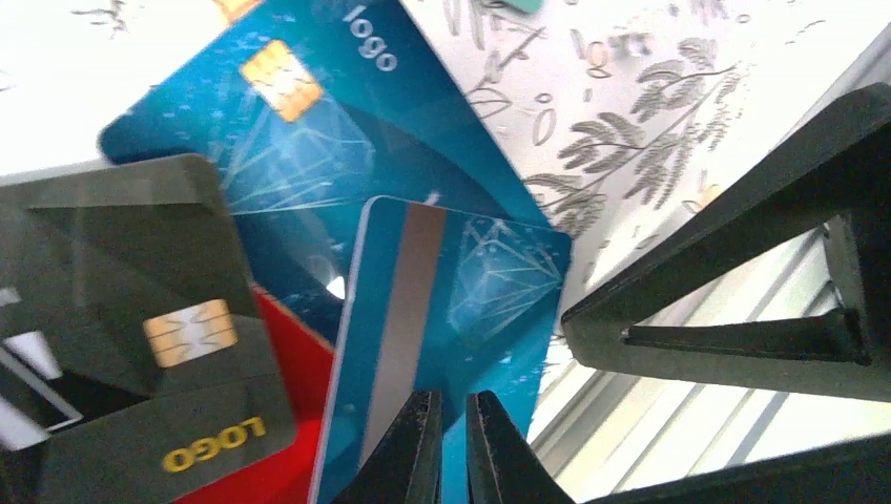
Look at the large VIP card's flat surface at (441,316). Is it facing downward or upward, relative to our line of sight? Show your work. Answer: Normal (right, down, forward): [0.49, 0.18, -0.85]
Result: Downward.
